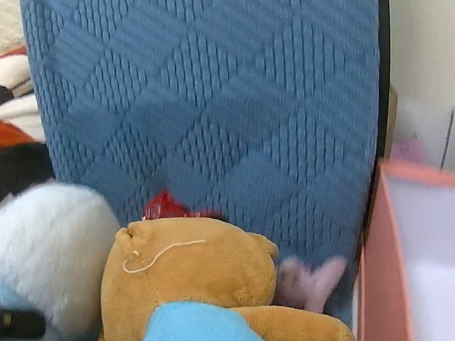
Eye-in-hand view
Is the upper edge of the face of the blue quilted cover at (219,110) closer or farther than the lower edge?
Closer.
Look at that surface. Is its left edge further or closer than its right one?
Further.
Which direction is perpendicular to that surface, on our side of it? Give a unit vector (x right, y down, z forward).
(-0.31, 0.38, -0.87)
